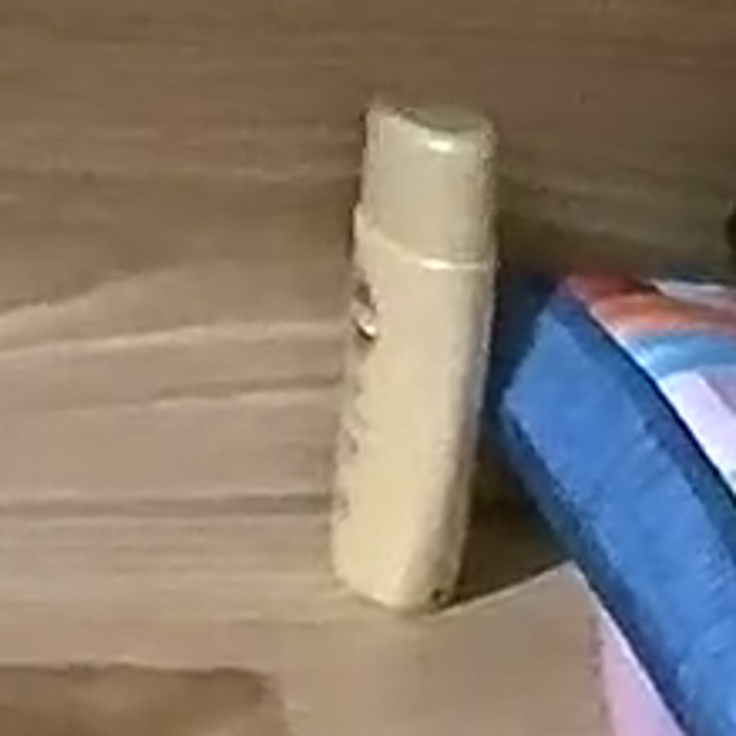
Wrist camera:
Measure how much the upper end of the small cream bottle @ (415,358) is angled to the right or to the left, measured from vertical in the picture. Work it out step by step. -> Ends: upper (433,107); lower (388,607)
Result: to the right by 5°
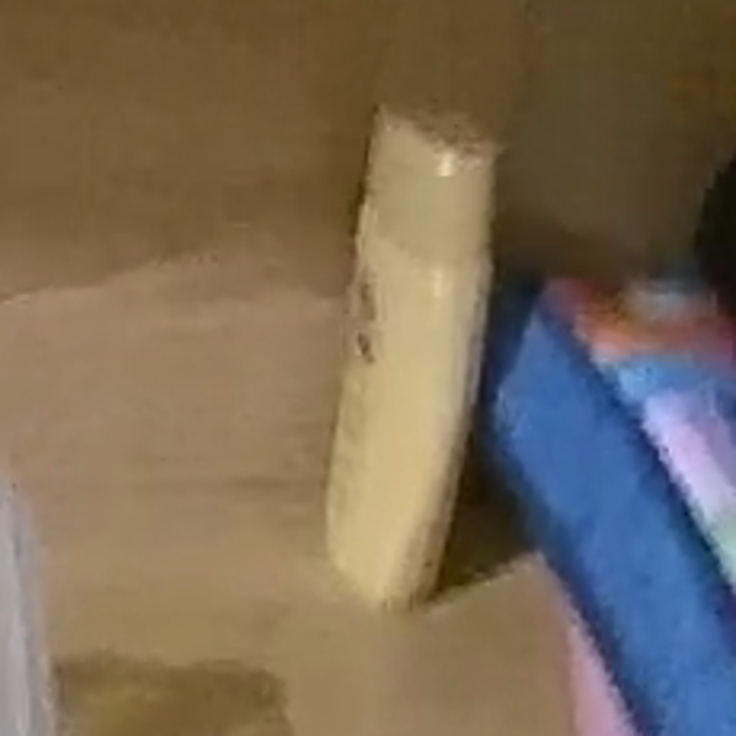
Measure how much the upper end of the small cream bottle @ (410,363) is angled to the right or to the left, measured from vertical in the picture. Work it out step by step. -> Ends: upper (432,113); lower (373,612)
Result: to the right by 7°
